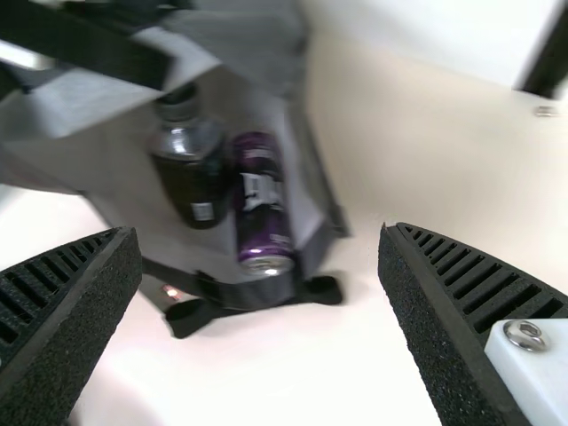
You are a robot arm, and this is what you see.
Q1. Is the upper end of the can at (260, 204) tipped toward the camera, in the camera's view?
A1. no

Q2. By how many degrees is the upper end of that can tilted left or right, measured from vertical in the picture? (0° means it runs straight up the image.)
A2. left by 3 deg

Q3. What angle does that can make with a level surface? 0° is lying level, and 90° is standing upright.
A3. 3 deg

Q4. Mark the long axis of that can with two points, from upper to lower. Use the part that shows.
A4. (256, 132) and (264, 276)

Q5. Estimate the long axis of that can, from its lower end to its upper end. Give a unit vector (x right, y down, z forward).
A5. x=-0.08, y=-0.87, z=0.48

